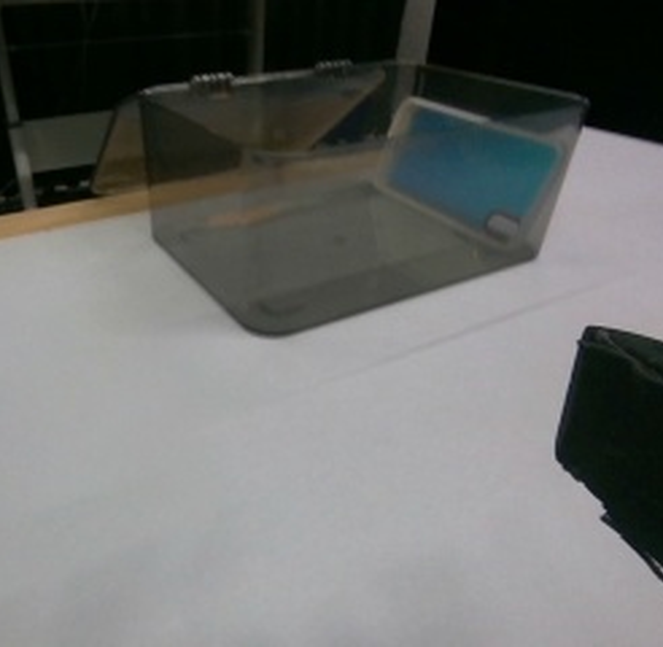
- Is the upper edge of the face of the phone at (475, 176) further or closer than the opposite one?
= closer
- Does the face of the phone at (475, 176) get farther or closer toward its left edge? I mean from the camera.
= closer
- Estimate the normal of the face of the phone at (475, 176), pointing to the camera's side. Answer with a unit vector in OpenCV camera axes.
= (0.59, 0.49, -0.64)
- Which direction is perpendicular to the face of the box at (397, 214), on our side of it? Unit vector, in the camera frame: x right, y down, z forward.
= (0.58, 0.49, -0.65)
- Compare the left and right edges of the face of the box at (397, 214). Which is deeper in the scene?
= right
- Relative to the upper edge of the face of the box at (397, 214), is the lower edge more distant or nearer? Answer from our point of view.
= more distant
